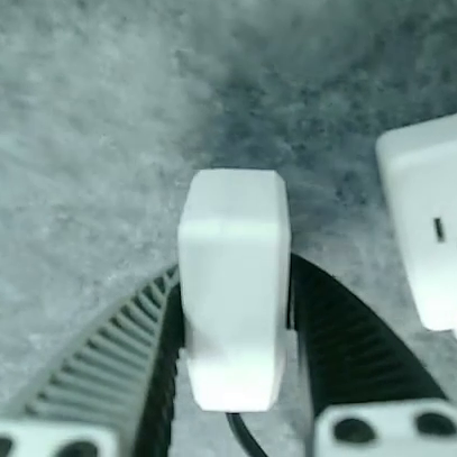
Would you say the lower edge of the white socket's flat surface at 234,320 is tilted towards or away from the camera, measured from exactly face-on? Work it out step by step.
Normal (right, down, forward): x=-0.11, y=0.47, z=-0.88
Result: away
